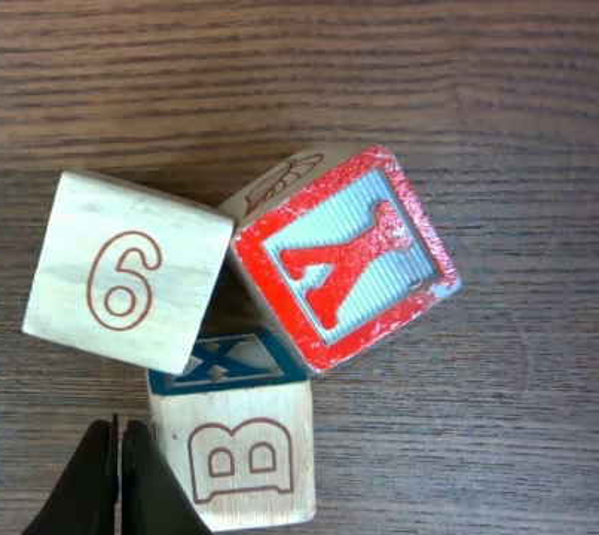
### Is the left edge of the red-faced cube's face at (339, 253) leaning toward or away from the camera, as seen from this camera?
toward

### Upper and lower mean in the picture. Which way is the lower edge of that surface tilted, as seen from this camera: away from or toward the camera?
away

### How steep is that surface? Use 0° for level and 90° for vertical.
1 degree

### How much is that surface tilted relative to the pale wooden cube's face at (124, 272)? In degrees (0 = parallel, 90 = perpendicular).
1 degree

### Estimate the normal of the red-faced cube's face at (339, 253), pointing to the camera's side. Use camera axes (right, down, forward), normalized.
[0.33, 0.20, -0.92]

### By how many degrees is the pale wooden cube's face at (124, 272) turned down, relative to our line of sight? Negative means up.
13

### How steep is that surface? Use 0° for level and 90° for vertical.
0 degrees

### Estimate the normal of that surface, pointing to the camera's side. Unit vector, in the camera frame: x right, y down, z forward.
[0.33, 0.21, -0.92]

